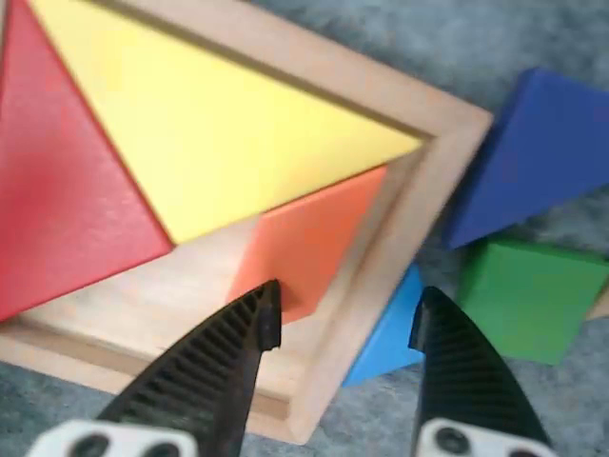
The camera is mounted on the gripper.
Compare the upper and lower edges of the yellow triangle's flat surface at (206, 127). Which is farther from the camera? the lower edge
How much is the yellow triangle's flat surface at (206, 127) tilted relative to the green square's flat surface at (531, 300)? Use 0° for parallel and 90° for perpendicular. 0 degrees
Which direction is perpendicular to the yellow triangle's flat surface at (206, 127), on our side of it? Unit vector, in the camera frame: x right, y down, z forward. x=-0.04, y=0.39, z=-0.92
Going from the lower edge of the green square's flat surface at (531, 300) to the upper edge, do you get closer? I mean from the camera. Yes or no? yes
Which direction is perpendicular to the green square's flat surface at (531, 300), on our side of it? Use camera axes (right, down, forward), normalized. x=-0.03, y=0.39, z=-0.92
